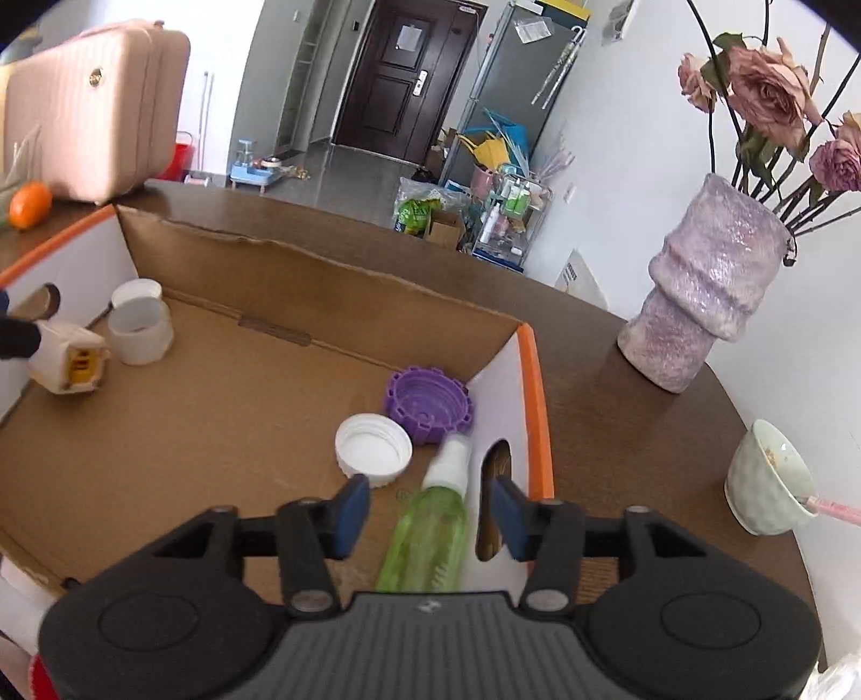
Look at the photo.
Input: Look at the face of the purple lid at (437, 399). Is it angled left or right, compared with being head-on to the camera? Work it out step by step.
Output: Normal (right, down, forward): (0.23, -0.68, -0.70)
Result: Right.
